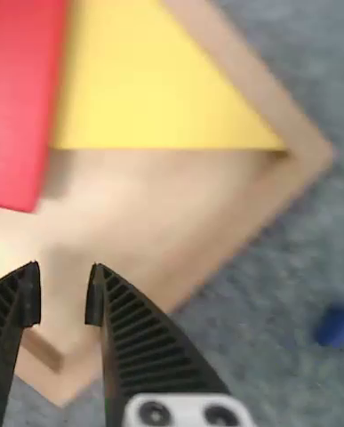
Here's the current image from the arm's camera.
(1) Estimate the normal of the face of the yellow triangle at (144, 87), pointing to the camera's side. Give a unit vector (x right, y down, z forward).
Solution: [0.27, 0.23, -0.94]
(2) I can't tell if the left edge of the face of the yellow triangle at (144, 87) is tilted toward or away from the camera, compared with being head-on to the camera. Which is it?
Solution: toward
